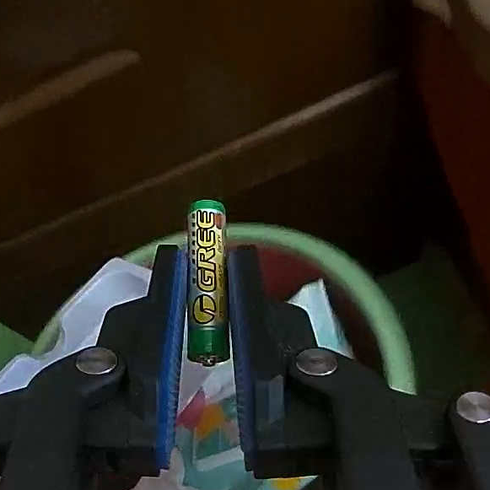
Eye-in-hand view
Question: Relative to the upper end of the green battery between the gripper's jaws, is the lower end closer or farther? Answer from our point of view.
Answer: Closer

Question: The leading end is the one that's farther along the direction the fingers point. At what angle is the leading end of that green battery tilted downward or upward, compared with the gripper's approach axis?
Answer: Up by 39 degrees

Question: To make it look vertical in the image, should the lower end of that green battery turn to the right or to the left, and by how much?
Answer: 0 degrees

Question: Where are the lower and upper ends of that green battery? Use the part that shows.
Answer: (209, 367) and (208, 200)

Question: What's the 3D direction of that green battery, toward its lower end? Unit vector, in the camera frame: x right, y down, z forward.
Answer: x=0.04, y=0.92, z=-0.39

